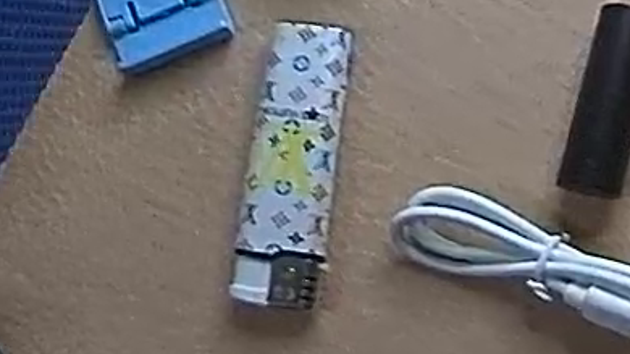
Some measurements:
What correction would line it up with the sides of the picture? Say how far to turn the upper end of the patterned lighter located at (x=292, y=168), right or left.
Turn it 9 degrees left
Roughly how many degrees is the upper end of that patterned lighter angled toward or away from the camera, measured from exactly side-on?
6 degrees away
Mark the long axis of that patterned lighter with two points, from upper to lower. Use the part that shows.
(x=316, y=21) and (x=272, y=314)
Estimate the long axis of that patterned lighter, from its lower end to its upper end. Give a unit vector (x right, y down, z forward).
(0.16, -0.98, 0.10)
